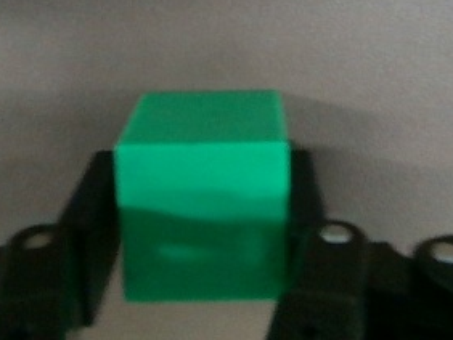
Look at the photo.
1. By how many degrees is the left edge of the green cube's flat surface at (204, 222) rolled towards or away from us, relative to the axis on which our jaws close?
1° away.
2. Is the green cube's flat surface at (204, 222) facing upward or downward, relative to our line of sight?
Down.
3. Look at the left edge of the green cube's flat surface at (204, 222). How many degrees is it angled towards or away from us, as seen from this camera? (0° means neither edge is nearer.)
4° away.
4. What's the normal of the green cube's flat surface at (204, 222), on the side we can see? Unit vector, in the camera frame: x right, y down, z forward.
x=-0.03, y=0.38, z=-0.92
